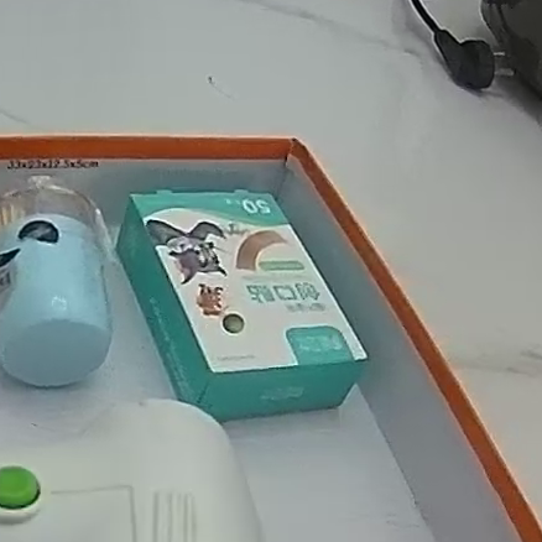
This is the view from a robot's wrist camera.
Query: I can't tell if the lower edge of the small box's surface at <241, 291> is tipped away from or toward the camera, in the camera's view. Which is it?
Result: toward
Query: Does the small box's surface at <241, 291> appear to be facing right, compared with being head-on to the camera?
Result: yes
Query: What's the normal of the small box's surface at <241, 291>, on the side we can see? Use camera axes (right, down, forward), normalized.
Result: (0.32, -0.71, -0.62)
